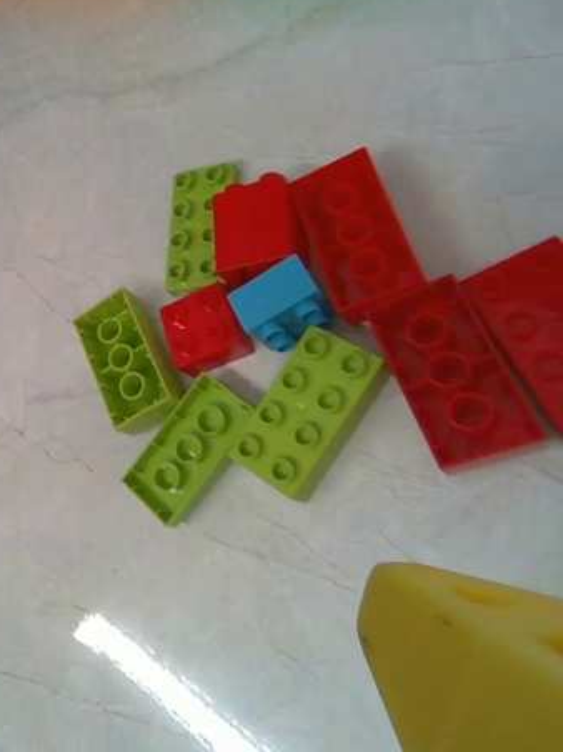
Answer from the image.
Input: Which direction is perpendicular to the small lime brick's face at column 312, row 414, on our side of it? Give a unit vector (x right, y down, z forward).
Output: [-0.30, -0.22, -0.93]
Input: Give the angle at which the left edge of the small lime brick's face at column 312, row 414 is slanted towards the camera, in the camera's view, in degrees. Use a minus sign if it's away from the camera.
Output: -15
